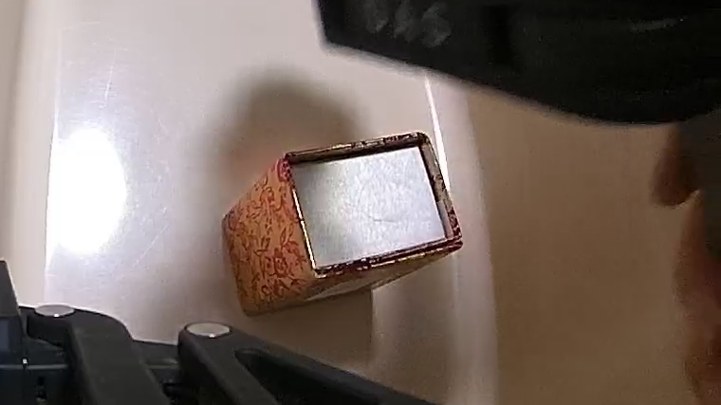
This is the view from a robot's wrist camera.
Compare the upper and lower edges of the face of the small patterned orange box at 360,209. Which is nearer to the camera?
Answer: lower
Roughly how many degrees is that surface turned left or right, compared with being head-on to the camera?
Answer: right by 27°
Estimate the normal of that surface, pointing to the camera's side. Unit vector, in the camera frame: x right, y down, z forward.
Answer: [0.43, -0.32, -0.84]
